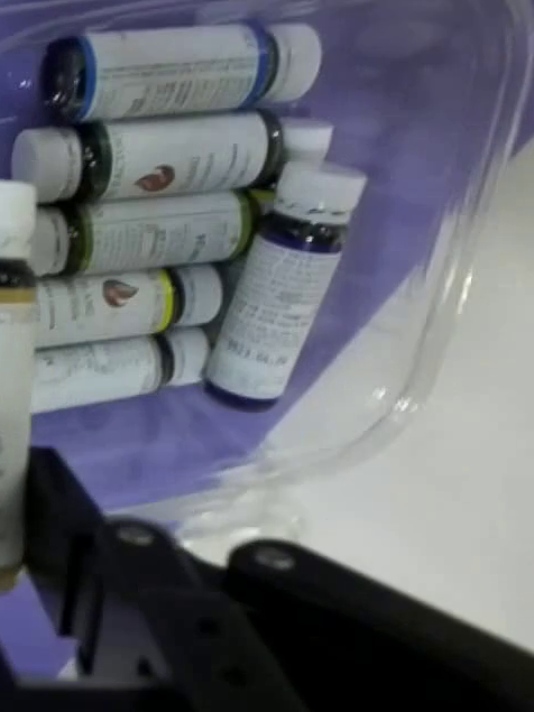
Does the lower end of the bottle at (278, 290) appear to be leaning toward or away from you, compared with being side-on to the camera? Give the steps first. Ends: lower (232, 406); upper (328, 163)
Axis, upper to lower (right, down, forward): (-0.30, 0.89, 0.34)
Result: away
